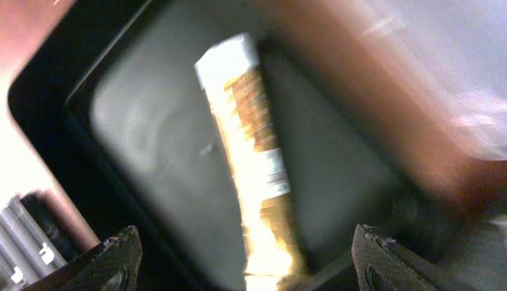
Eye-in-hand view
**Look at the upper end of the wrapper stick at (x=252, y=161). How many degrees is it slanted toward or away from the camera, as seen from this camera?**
Toward by 4 degrees

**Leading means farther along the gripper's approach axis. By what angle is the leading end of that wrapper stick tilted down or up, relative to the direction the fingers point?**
Up by 63 degrees

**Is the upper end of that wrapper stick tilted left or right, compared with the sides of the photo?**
Left

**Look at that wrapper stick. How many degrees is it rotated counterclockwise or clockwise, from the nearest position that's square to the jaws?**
Counterclockwise by 16 degrees

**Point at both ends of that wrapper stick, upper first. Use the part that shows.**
(x=222, y=38) and (x=284, y=289)

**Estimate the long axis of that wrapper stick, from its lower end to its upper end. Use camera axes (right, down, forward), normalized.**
[-0.24, -0.97, 0.01]

